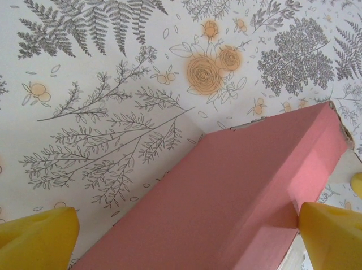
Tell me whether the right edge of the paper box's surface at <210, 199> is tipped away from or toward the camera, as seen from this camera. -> Toward.
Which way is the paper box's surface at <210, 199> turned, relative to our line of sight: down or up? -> Up.
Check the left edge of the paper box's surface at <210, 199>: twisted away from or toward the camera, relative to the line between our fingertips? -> Away.
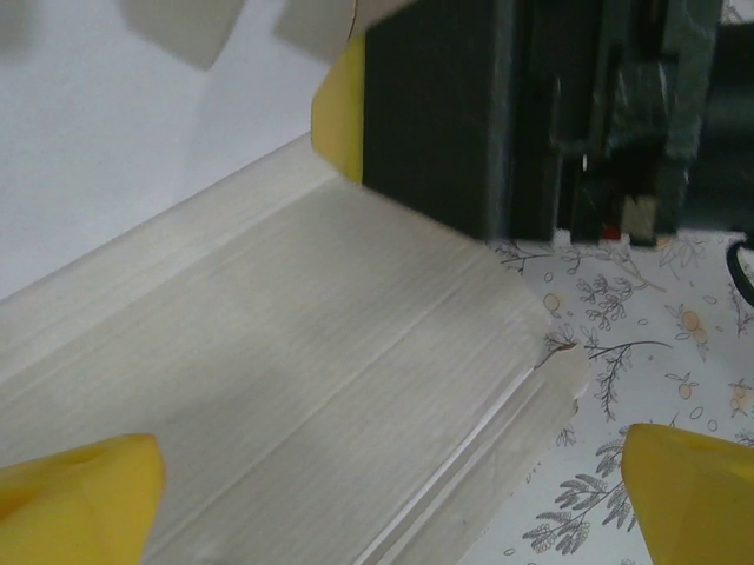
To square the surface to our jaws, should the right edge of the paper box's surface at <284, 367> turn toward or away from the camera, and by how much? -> Turn it 18° toward the camera.
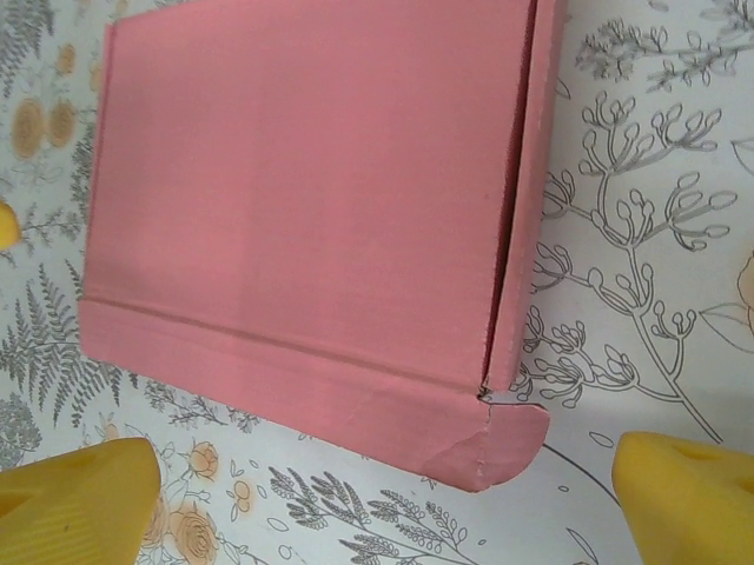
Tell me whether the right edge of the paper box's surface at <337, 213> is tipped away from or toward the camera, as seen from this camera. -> Toward.
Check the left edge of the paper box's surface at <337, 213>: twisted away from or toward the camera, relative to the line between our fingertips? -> Away.
